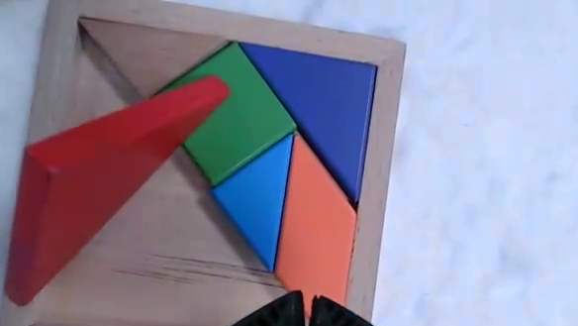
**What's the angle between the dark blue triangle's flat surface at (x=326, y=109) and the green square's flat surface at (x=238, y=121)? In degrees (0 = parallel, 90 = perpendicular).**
2°

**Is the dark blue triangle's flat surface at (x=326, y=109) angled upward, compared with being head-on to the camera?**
yes

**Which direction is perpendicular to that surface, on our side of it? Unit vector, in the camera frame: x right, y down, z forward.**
x=0.04, y=-0.20, z=-0.98

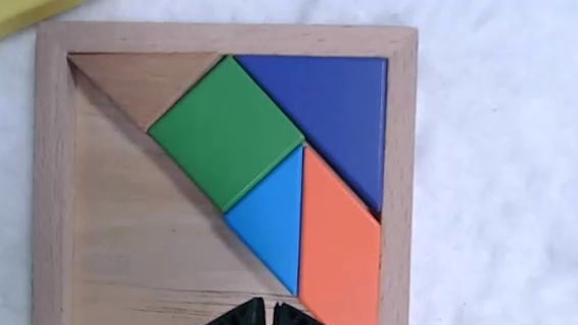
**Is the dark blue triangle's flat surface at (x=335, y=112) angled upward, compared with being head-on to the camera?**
yes

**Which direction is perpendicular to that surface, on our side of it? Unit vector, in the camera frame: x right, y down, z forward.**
x=0.02, y=-0.18, z=-0.98

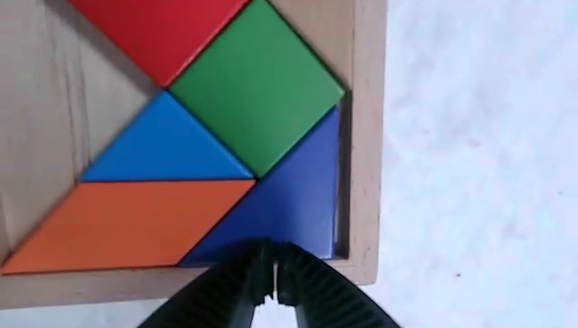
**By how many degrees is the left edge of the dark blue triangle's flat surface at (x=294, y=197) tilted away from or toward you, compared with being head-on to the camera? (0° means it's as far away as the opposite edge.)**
7° toward

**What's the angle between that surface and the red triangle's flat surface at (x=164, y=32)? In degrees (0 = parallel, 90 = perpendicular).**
1°

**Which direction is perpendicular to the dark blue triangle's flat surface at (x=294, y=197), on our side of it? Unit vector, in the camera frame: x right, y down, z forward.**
x=0.11, y=0.20, z=-0.97

